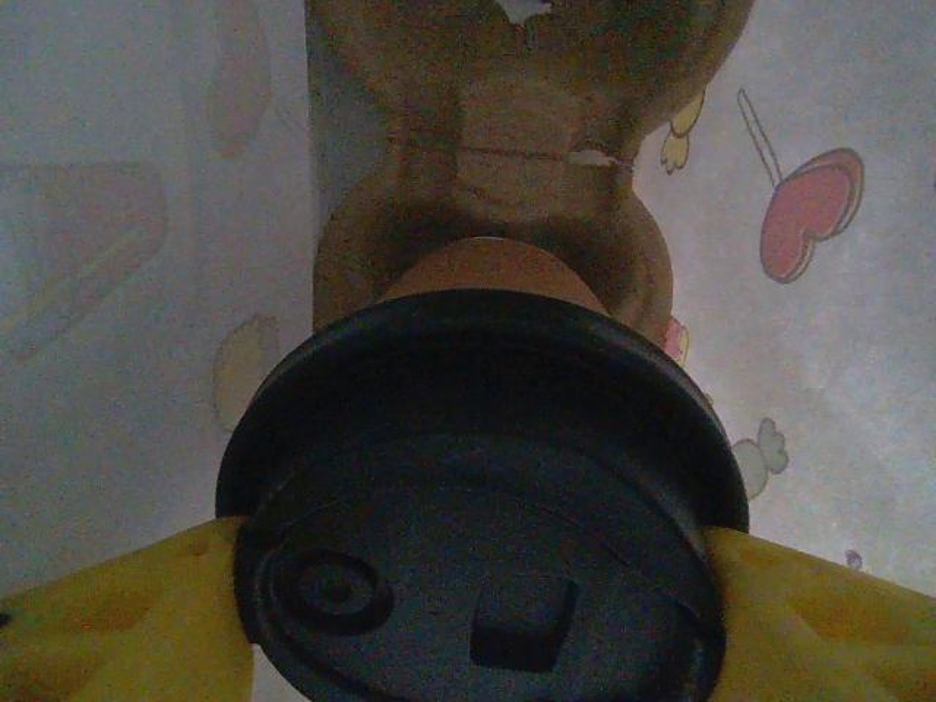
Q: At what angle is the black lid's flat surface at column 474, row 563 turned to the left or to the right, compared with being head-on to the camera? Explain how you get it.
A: Normal (right, down, forward): [-0.08, 0.46, -0.89]
Result: 6 degrees left
